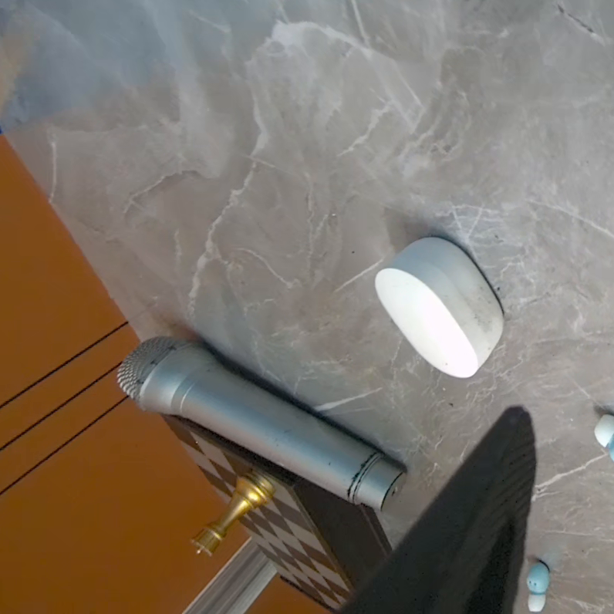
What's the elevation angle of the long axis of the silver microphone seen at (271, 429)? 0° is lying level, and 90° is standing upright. 3°
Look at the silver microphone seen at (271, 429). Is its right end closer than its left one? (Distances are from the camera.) yes
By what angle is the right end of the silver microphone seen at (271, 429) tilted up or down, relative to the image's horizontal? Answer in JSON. {"direction": "down", "degrees": 28}
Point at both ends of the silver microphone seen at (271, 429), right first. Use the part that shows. (395, 494) and (129, 354)
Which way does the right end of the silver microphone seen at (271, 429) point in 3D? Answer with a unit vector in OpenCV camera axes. x=0.72, y=0.42, z=-0.55
